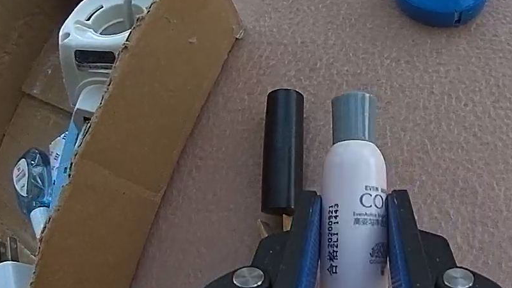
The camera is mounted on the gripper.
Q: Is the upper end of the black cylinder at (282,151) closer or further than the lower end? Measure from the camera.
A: further
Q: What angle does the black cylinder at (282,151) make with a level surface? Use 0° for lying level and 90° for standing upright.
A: 0°
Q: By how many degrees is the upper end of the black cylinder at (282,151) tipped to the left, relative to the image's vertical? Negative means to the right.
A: -2
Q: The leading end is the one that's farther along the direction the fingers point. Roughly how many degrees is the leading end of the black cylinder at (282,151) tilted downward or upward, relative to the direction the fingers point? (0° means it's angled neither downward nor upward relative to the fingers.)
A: 48° up
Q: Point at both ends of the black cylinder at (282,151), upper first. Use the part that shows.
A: (285,88) and (280,215)
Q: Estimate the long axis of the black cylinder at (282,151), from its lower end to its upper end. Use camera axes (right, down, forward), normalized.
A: x=0.07, y=-0.93, z=0.36
